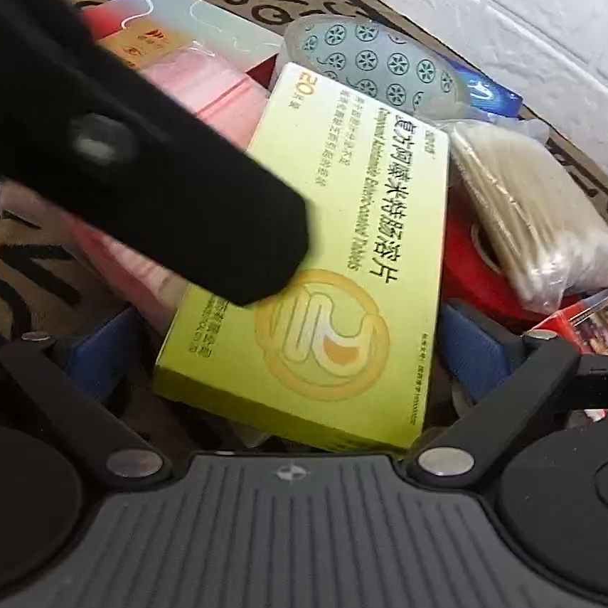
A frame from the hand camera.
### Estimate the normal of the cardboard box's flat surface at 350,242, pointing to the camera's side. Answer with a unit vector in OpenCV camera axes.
(0.28, -0.43, -0.86)

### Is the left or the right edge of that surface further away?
right

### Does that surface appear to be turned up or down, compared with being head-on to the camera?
up

